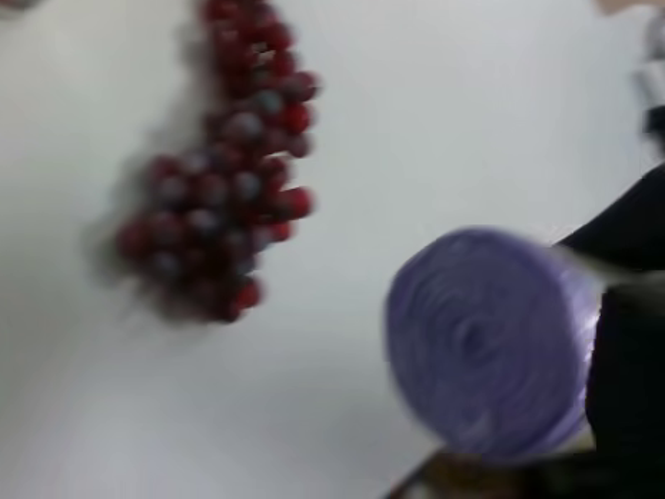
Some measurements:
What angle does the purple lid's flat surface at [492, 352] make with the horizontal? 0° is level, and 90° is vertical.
80°
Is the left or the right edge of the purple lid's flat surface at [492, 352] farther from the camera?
left
